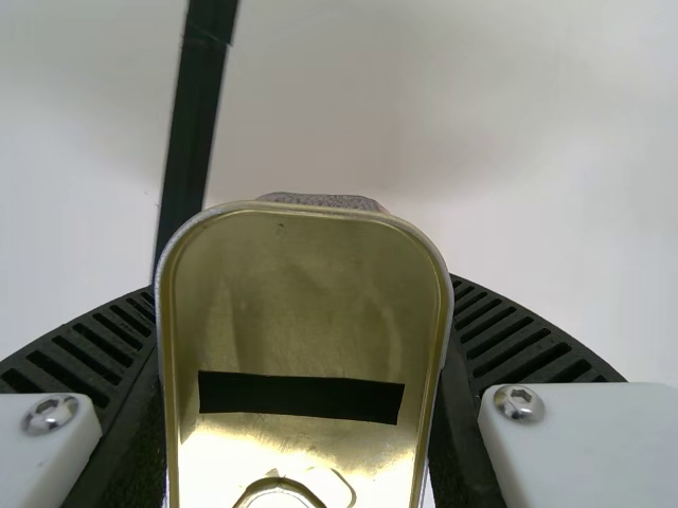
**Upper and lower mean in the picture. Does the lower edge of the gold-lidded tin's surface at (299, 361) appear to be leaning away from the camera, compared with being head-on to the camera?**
Yes

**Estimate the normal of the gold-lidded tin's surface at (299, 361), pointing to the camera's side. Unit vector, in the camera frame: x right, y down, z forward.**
(0.03, 0.16, -0.99)

